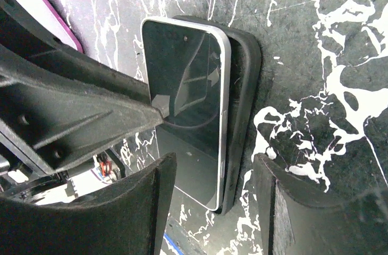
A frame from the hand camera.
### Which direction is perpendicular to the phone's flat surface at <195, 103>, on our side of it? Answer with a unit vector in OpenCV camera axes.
x=-0.70, y=0.41, z=-0.58

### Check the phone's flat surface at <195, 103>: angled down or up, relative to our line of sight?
down

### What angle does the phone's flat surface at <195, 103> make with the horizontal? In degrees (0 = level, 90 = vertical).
5°

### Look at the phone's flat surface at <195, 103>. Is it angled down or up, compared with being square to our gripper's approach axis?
up

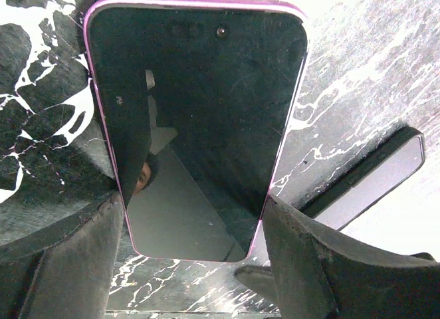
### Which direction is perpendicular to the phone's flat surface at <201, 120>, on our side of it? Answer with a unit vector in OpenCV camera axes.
x=0.05, y=0.66, z=-0.75

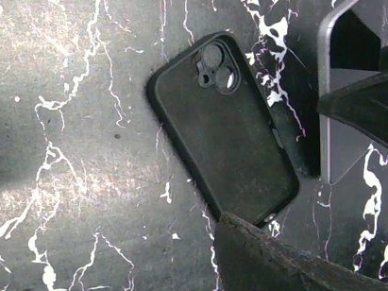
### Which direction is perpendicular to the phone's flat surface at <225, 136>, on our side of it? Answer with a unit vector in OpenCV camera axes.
x=0.55, y=0.10, z=-0.83

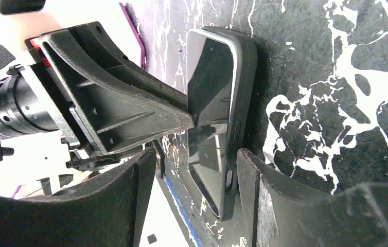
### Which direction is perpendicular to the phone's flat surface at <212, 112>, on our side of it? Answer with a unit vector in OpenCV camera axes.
x=-0.91, y=0.20, z=-0.36

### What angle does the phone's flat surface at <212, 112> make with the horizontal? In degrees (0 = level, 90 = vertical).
3°

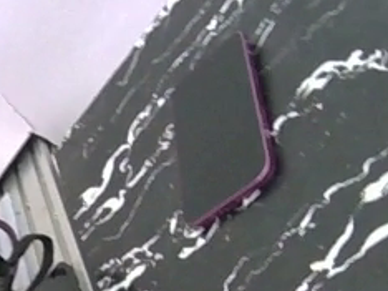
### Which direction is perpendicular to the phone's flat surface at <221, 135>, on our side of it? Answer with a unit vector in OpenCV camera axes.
x=-0.72, y=-0.46, z=-0.52

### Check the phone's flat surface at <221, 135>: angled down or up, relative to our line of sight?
up

